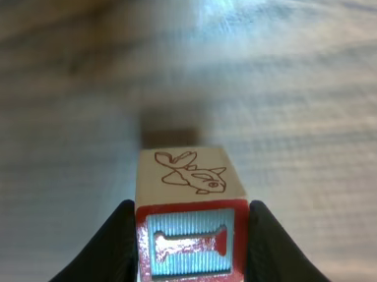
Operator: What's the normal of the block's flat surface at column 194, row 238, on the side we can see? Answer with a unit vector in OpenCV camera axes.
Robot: x=0.11, y=0.29, z=-0.95
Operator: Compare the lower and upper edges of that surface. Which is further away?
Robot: lower
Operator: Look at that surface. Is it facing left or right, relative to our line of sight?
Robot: right
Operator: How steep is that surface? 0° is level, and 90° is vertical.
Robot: 9°
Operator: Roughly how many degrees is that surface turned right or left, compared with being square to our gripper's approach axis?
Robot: 7° right
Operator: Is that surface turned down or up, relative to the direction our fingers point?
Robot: up
